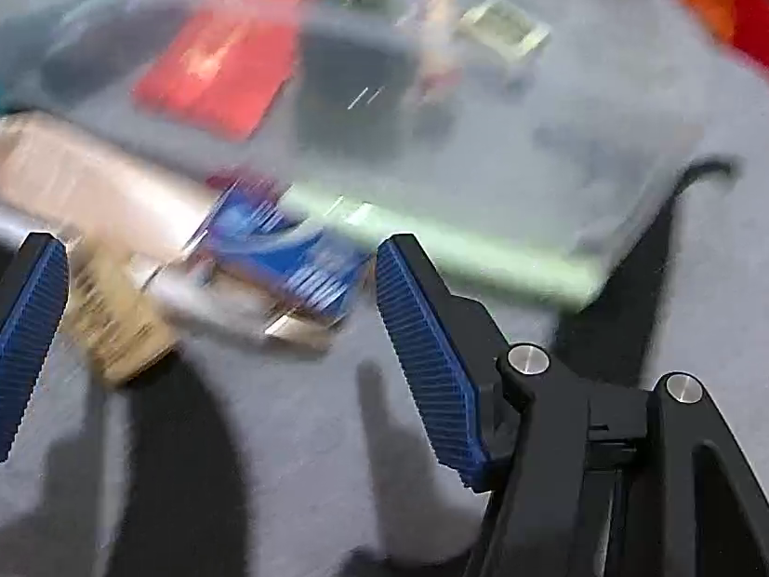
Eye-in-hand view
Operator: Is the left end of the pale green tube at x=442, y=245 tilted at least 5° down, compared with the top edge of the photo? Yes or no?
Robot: No
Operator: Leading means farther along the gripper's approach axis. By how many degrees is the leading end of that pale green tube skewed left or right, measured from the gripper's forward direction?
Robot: Left by 65°
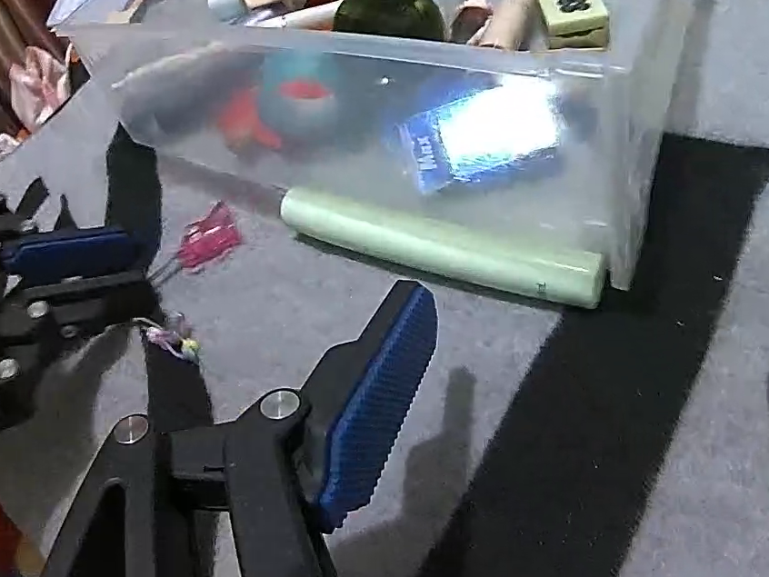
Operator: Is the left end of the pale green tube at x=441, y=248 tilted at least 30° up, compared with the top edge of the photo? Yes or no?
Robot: No
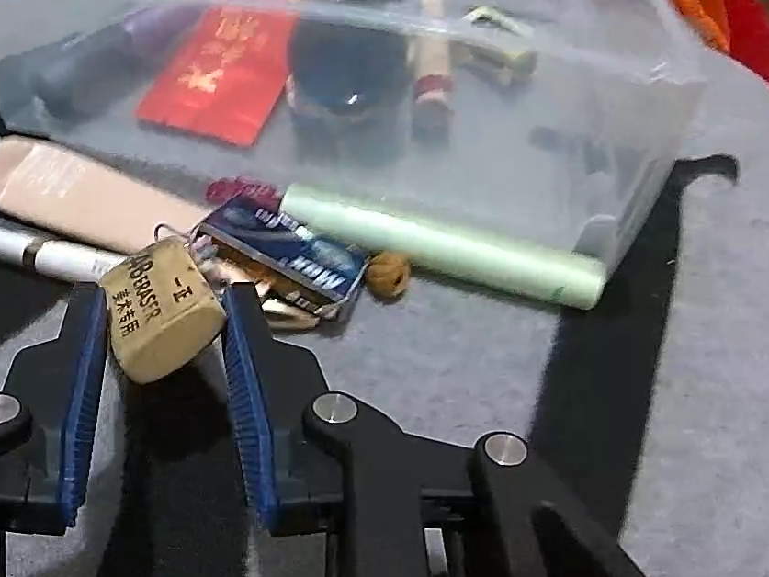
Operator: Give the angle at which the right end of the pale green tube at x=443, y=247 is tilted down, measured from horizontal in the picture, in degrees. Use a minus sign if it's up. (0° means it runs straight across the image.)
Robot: 16
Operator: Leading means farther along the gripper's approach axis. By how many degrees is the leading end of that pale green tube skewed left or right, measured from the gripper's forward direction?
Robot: Left by 59°
